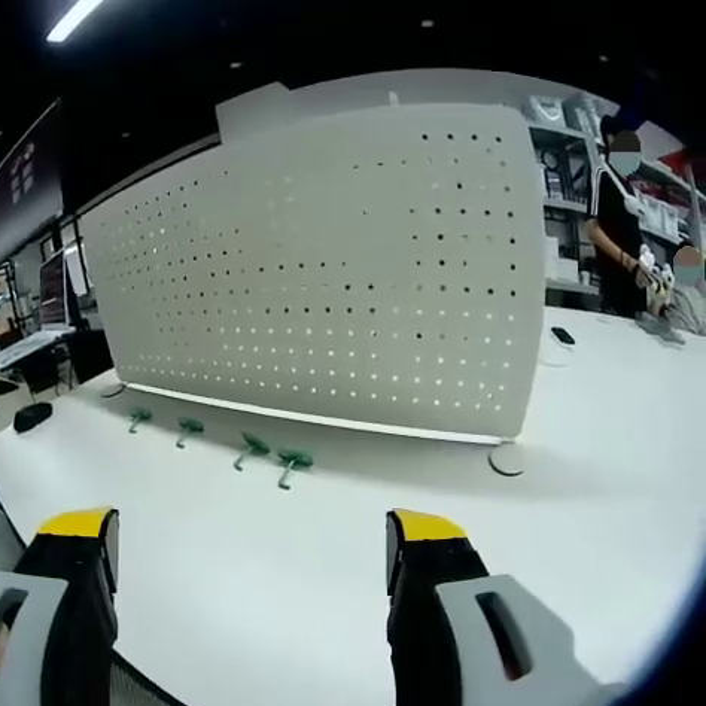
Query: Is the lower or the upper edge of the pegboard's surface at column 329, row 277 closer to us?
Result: Upper
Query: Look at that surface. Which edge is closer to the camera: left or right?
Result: Right
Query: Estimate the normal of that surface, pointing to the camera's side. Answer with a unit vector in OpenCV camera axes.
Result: [-0.24, 0.36, -0.90]
